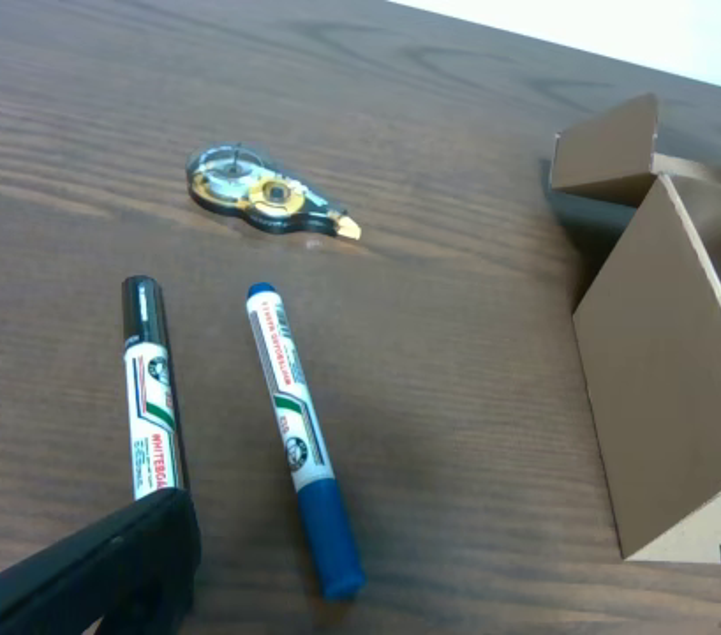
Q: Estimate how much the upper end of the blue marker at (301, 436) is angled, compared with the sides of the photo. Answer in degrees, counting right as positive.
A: -15
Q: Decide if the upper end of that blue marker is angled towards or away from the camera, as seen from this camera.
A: away
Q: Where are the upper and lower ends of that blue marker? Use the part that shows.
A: (259, 283) and (346, 597)
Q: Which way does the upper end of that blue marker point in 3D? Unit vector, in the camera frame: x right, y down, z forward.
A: [-0.29, -0.77, 0.56]
